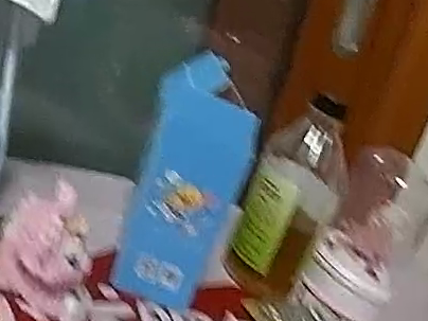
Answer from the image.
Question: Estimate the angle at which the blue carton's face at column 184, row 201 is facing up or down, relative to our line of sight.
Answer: 24 degrees down.

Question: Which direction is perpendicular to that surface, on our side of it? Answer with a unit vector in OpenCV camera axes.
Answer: (0.02, 0.35, -0.94)

